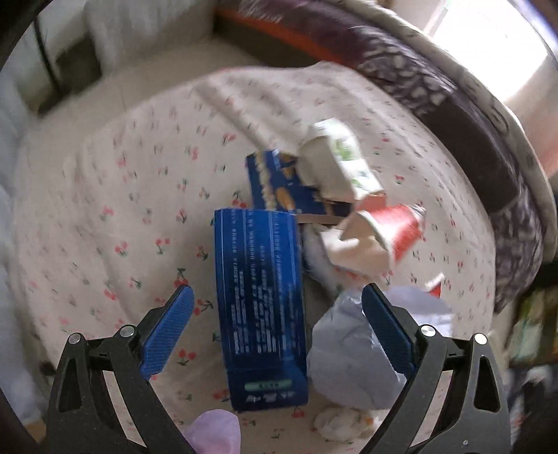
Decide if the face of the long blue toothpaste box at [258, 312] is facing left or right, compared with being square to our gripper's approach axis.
Right.

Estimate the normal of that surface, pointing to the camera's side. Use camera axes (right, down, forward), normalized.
(0.16, -0.21, -0.96)

